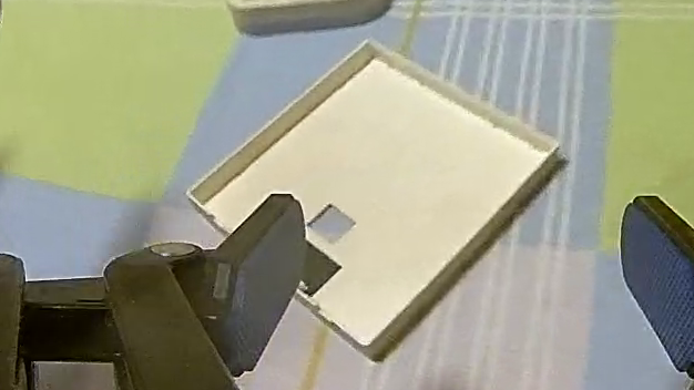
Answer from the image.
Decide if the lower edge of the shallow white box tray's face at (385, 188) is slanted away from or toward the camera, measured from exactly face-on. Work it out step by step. Normal (right, down, forward): (-0.23, -0.57, -0.79)
Result: toward
